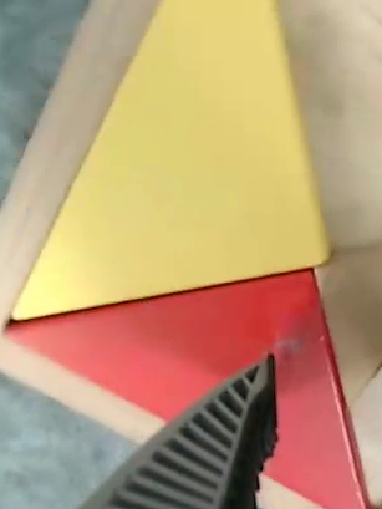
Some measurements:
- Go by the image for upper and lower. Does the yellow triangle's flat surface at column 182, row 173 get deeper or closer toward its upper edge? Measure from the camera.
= closer
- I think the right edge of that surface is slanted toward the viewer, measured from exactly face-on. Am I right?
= yes
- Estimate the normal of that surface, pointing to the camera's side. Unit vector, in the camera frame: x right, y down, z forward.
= (-0.27, 0.35, -0.90)
